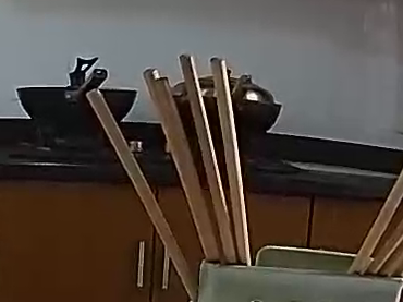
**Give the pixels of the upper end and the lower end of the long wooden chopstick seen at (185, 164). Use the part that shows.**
(152, 68) and (216, 262)

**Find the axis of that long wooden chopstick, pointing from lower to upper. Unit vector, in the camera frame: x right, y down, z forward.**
(-0.27, -0.88, -0.40)

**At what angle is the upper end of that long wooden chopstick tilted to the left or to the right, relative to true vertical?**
22 degrees left

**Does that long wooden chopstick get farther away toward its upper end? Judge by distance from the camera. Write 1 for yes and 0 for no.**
0

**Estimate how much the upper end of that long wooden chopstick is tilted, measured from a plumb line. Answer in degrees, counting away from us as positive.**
-24

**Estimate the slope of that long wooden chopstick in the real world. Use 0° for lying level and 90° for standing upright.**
59 degrees

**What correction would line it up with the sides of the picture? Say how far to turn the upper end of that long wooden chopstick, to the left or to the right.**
turn it 18 degrees right

